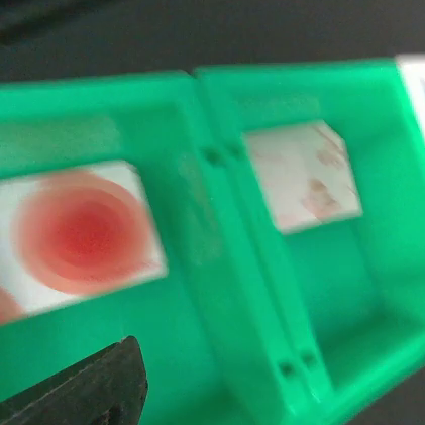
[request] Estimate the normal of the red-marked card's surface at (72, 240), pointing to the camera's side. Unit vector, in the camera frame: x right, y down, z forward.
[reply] [0.28, -0.17, -0.94]
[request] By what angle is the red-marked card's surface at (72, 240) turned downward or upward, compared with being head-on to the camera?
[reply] 6° up.
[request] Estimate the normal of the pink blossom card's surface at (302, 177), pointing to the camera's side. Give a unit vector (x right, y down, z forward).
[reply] [0.30, -0.18, -0.94]
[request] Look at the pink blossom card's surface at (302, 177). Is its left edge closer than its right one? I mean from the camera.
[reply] Yes.
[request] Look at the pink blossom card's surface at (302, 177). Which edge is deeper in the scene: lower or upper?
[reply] Upper.
